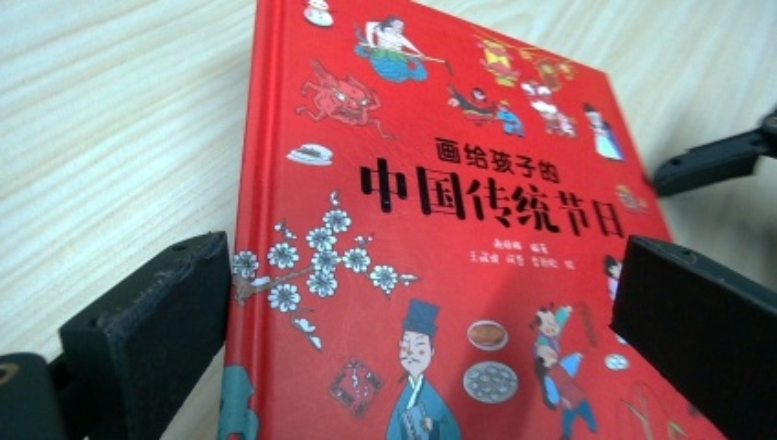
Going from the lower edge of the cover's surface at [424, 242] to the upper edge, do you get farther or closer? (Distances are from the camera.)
Farther.
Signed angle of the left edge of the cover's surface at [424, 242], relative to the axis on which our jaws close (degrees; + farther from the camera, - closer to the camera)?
-21
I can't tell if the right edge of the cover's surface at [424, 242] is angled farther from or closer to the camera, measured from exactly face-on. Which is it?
Farther from the camera.
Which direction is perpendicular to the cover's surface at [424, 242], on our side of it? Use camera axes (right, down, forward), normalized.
x=0.36, y=-0.41, z=-0.84
